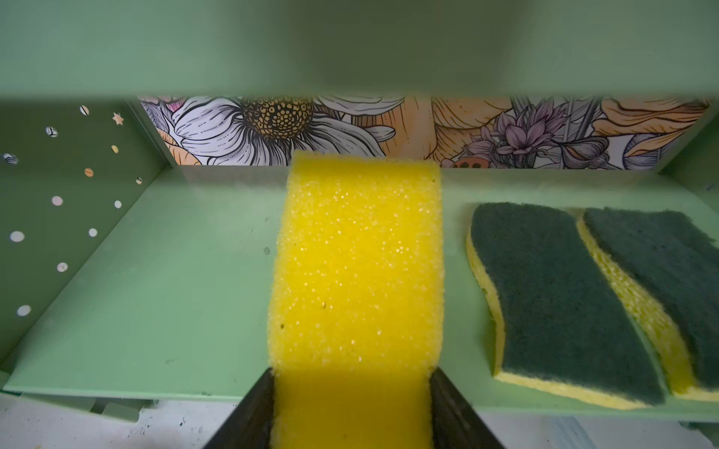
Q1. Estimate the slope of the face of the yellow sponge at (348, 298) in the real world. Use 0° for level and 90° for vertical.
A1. 23°

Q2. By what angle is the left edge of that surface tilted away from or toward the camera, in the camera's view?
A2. 2° away

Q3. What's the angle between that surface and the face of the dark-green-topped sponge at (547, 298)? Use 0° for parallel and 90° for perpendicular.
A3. 22°

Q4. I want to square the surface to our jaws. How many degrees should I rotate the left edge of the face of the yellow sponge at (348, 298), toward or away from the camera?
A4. turn it 2° toward the camera

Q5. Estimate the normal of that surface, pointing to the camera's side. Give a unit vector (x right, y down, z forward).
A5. (0.00, -0.34, -0.94)

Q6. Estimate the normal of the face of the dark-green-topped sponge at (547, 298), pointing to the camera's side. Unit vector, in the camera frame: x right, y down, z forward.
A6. (-0.06, -0.67, -0.74)

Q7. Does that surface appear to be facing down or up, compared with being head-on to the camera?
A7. up

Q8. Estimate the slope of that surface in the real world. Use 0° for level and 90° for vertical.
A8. 4°

